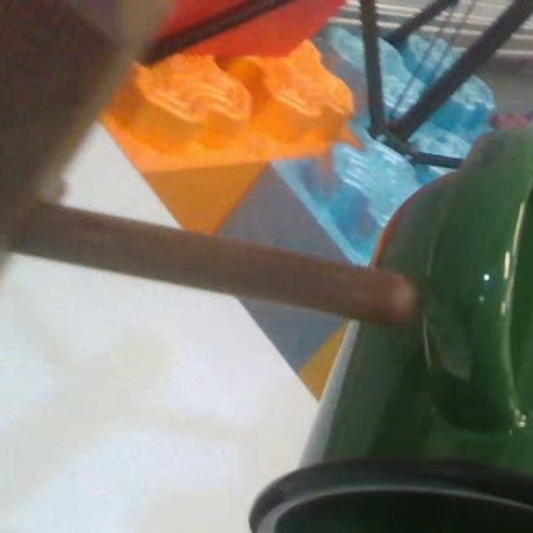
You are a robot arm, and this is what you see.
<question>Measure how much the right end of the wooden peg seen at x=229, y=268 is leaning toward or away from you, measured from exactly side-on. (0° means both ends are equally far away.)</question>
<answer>12° toward me</answer>
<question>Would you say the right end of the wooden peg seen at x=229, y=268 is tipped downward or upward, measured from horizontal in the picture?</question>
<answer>downward</answer>
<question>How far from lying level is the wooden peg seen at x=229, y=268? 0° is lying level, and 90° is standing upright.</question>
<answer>28°</answer>
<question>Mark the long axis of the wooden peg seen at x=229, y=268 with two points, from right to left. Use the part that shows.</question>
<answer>x=416, y=308 and x=17, y=222</answer>
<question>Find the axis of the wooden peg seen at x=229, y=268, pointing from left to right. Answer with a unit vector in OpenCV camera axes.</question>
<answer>x=0.97, y=0.20, z=-0.17</answer>
